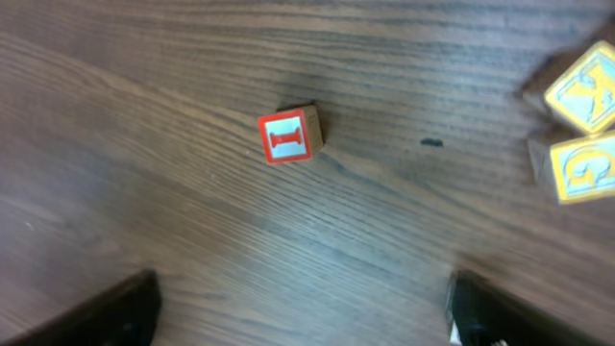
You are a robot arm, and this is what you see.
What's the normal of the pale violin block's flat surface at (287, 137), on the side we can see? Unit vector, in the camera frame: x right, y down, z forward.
x=-0.27, y=0.29, z=-0.92
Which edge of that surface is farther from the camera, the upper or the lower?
Lower.
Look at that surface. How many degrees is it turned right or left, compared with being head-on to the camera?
Left by 20°.
